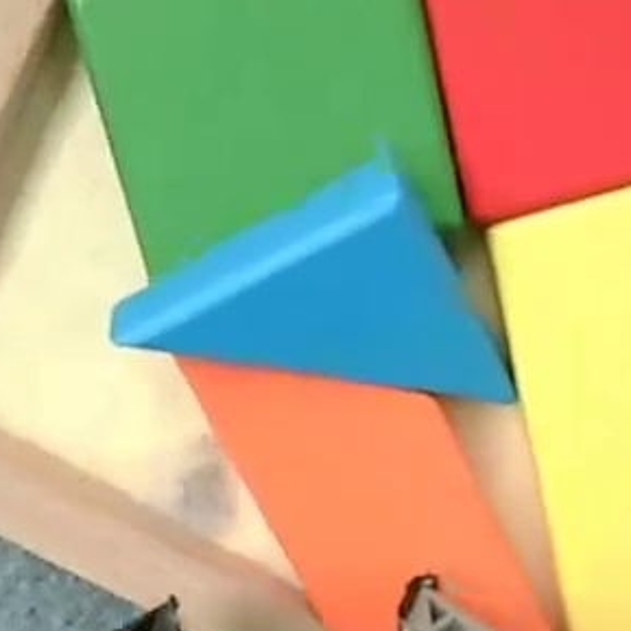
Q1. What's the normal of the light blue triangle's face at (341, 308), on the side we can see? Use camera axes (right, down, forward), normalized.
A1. (0.10, 0.62, -0.78)

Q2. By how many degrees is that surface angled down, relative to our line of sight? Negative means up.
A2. 38

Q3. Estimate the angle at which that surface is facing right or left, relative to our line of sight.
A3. right by 9°

